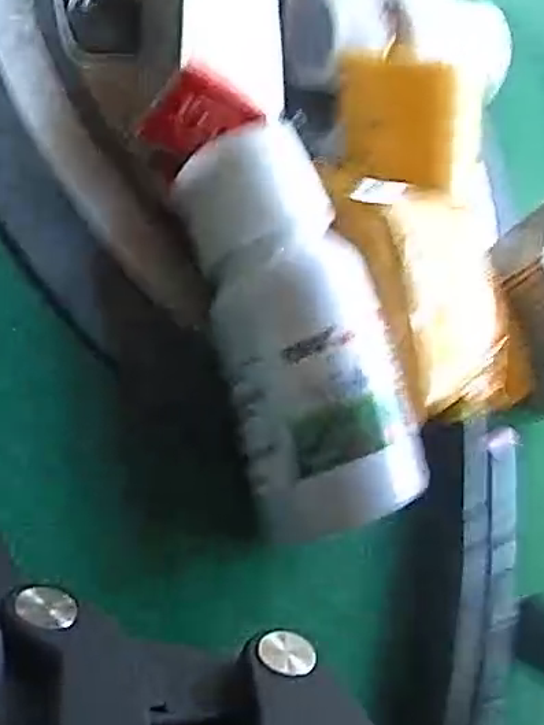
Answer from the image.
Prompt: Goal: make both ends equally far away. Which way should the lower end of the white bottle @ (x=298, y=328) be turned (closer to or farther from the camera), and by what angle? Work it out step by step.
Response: Ends: lower (x=340, y=531); upper (x=233, y=131)
Axis, upper to lower (right, down, forward): x=0.28, y=0.94, z=-0.18
Result: turn it farther from the camera by 12 deg

